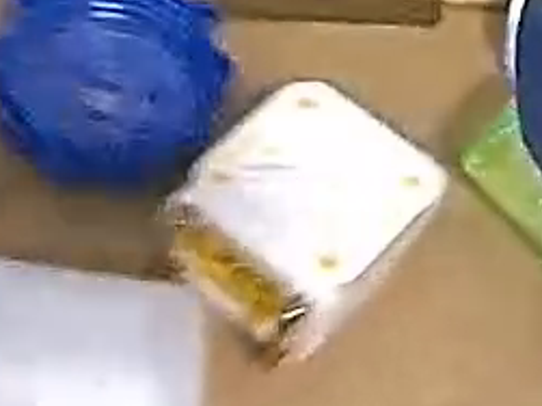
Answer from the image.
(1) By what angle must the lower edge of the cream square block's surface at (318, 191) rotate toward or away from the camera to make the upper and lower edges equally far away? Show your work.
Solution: Normal (right, down, forward): x=0.18, y=-0.48, z=-0.86
Result: Turn it away from the camera by 30°
